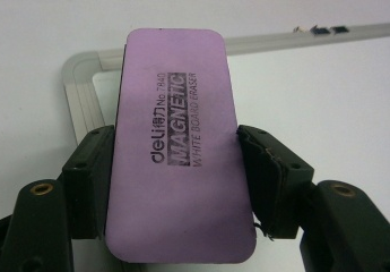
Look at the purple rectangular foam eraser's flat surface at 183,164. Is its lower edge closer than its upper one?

yes

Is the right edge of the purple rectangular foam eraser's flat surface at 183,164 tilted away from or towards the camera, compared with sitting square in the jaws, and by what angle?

2° away

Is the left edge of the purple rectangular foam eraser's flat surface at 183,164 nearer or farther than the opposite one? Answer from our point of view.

nearer

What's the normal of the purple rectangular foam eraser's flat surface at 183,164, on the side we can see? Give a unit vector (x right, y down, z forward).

x=0.19, y=-0.40, z=-0.90

